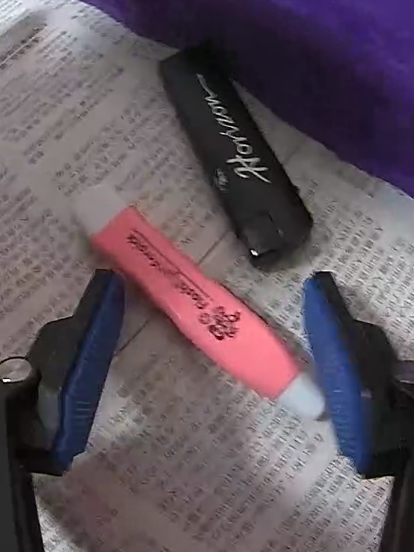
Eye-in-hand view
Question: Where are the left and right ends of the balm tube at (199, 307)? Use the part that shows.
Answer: (82, 192) and (323, 414)

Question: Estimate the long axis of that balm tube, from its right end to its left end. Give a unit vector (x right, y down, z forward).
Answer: (-0.72, -0.66, 0.21)

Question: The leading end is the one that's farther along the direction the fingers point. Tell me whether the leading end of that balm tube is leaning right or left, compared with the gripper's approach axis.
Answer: Left

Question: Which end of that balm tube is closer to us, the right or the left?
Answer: Right

